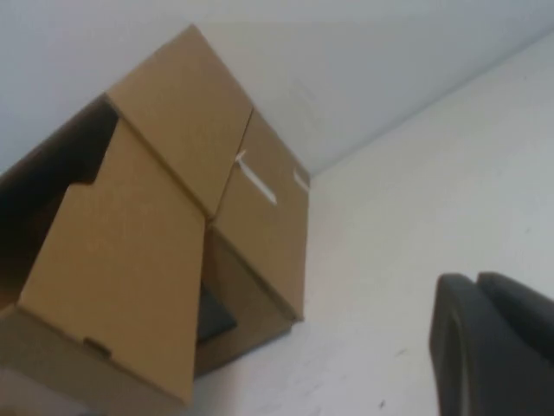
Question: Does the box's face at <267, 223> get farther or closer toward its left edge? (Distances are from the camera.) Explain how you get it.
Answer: Normal (right, down, forward): x=0.80, y=-0.50, z=-0.32
Result: closer

